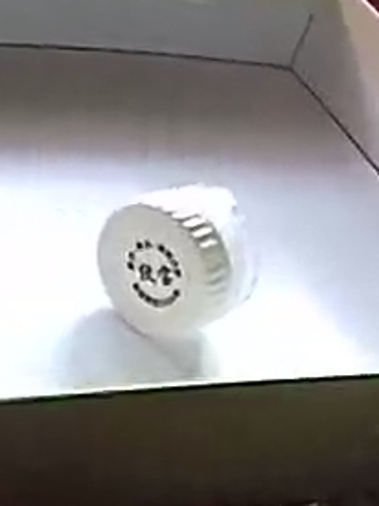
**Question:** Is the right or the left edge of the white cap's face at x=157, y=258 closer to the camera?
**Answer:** Right

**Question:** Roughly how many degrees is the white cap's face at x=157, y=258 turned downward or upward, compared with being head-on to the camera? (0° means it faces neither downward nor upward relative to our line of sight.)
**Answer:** Down by 17 degrees

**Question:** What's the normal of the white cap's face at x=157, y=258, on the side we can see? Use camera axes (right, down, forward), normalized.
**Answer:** [-0.51, 0.24, -0.83]

